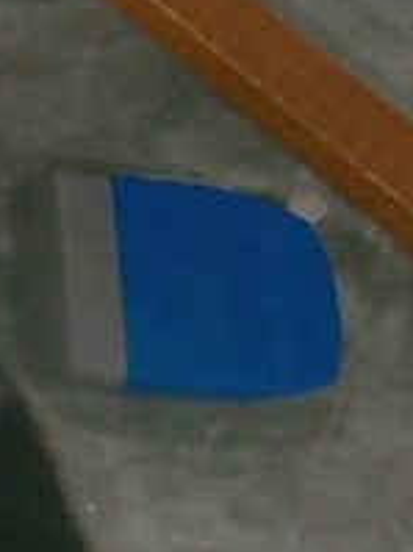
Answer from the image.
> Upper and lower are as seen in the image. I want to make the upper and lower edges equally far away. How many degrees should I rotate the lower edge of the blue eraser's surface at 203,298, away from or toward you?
turn it away from me by 8 degrees
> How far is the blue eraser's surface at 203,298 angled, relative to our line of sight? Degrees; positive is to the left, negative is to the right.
-34
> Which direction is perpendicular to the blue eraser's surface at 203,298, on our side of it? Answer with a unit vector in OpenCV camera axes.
[0.56, -0.12, -0.82]
